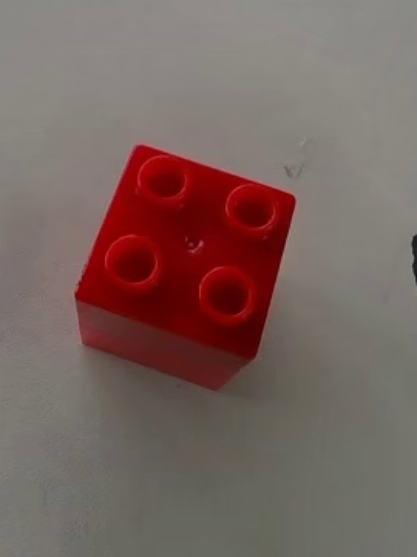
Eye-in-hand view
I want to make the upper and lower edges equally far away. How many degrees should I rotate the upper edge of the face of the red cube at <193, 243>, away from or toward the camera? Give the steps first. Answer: Normal (right, down, forward): (0.09, -0.26, -0.96)
Result: turn it 18 degrees toward the camera
